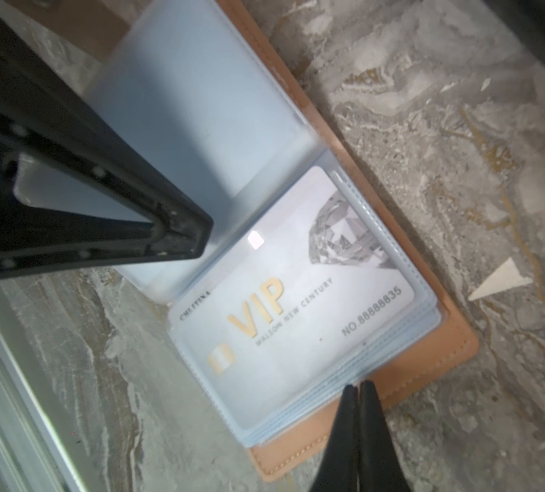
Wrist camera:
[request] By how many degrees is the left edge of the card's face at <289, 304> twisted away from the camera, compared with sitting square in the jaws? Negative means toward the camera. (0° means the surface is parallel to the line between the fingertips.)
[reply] 12
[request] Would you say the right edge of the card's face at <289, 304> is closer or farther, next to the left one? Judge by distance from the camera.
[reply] closer
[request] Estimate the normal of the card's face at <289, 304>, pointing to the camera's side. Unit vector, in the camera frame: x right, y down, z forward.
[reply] (-0.50, 0.06, -0.86)
